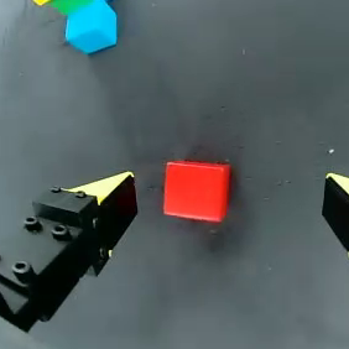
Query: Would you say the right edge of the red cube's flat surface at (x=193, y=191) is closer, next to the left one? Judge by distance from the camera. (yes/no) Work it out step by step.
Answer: Normal (right, down, forward): [-0.29, 0.05, -0.96]
Result: yes
